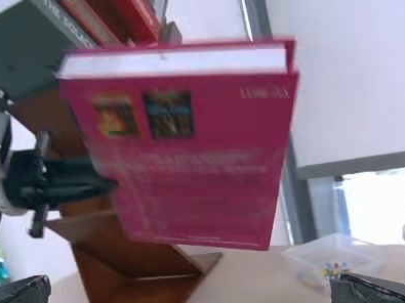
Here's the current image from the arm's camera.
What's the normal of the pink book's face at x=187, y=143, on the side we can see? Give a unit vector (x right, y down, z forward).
x=-0.16, y=0.69, z=-0.70
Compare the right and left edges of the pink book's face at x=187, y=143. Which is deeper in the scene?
The left edge.
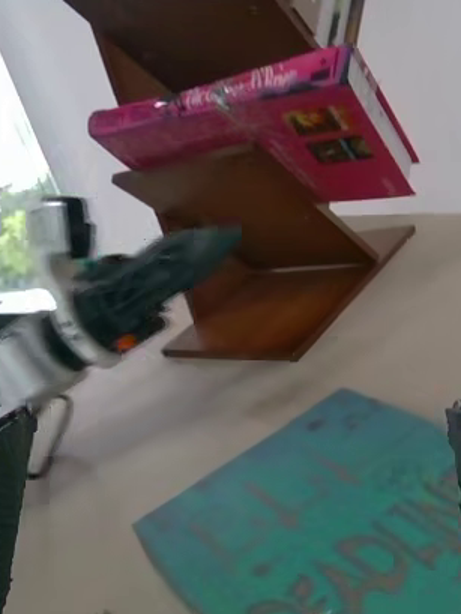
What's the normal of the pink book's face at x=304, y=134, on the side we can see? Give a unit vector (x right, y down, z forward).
x=-0.19, y=0.93, z=-0.31
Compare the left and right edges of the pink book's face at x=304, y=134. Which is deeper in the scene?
The left edge.
